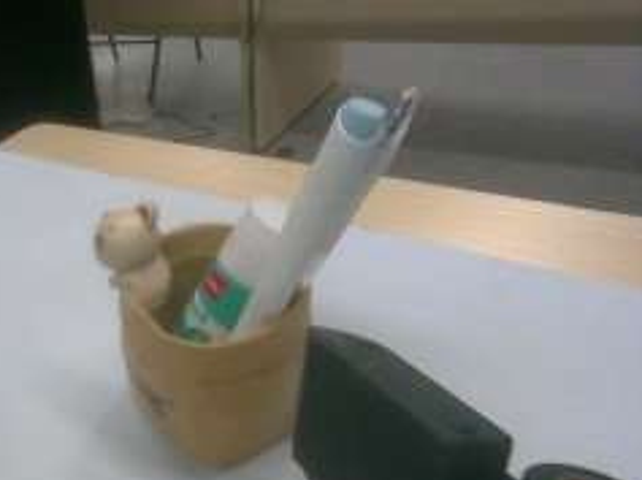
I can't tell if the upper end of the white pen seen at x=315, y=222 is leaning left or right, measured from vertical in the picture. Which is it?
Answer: Right
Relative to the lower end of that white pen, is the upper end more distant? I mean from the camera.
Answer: No
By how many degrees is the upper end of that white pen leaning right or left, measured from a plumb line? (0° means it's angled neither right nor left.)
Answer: Right by 22°
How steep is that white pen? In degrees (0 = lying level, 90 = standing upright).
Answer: 68°
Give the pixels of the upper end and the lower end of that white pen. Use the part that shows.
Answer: x=398, y=82 and x=243, y=343
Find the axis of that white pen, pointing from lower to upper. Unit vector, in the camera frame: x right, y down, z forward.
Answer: (0.41, -0.72, -0.57)
